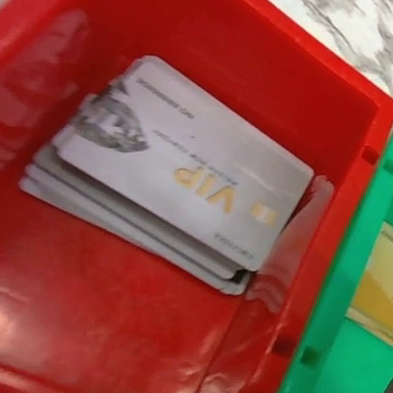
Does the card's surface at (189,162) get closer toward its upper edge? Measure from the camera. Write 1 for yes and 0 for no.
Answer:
0
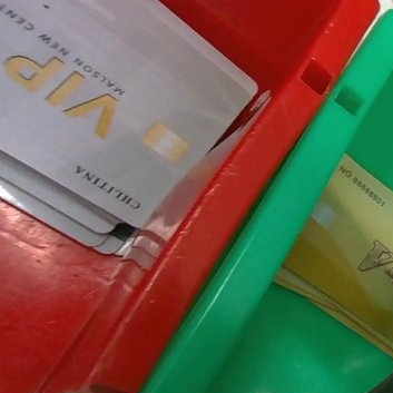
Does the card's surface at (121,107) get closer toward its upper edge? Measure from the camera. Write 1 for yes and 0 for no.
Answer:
0
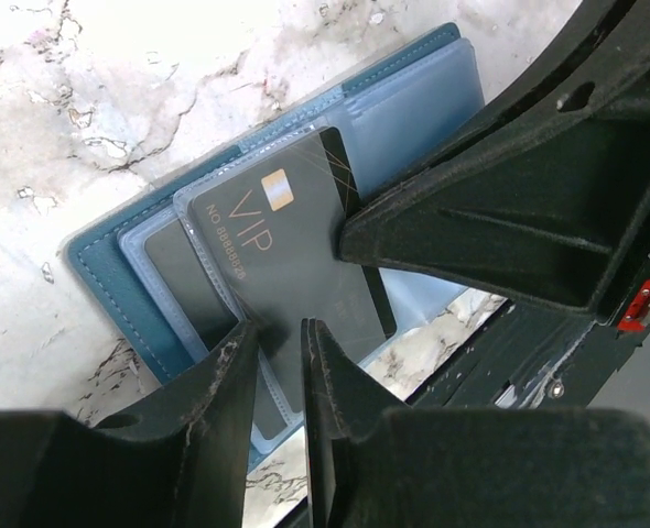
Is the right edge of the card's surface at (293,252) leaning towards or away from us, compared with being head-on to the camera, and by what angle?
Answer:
away by 31°
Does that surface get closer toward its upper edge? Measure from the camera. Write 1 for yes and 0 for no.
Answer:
1
